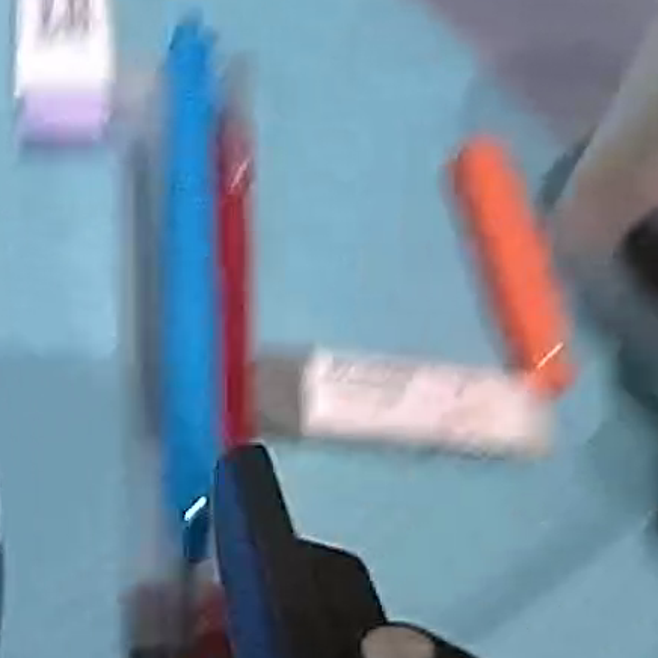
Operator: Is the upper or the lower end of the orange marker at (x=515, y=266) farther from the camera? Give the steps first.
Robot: Ends: upper (x=469, y=140); lower (x=556, y=394)
Axis, lower to upper (right, down, forward): x=-0.17, y=-0.85, z=0.50
Result: upper
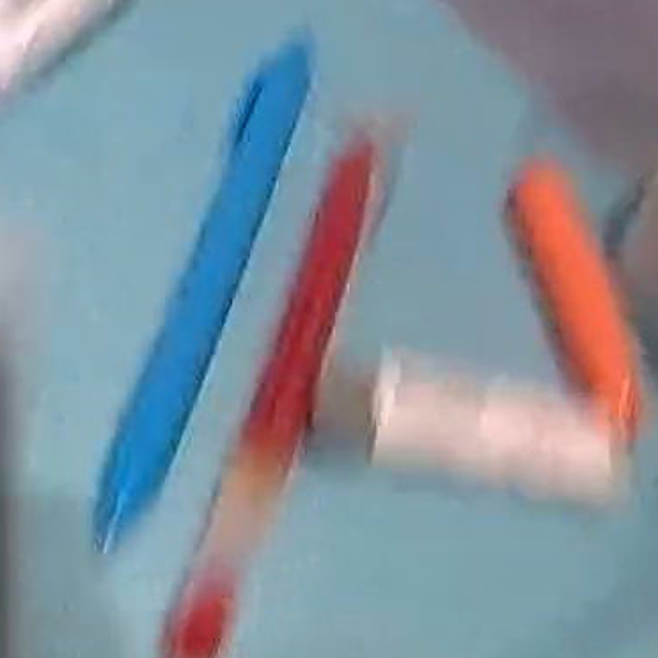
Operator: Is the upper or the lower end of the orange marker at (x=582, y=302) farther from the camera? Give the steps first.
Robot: Ends: upper (x=526, y=163); lower (x=630, y=443)
Axis, lower to upper (right, down, forward): x=-0.16, y=-0.77, z=0.61
Result: upper
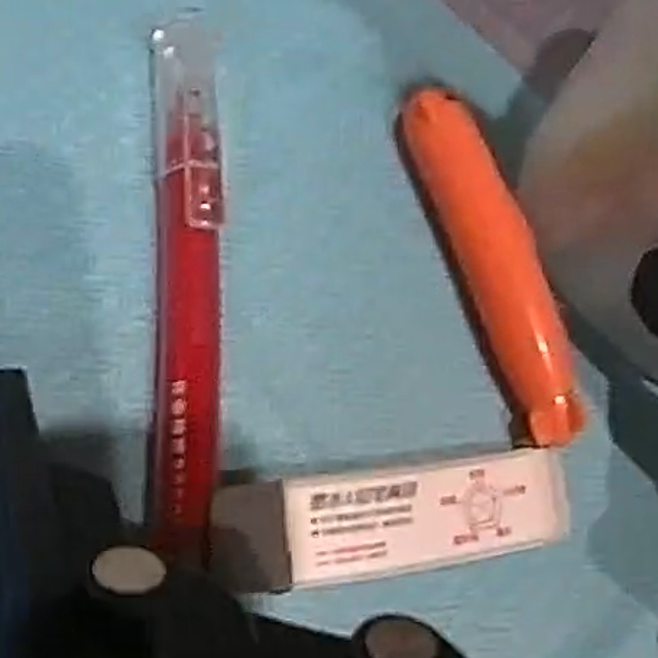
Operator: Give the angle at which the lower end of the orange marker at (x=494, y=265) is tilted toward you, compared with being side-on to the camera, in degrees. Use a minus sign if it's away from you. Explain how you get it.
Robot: Ends: lower (x=558, y=450); upper (x=415, y=85)
Axis, upper to lower (right, down, forward): x=0.32, y=0.92, z=-0.24
Result: 14
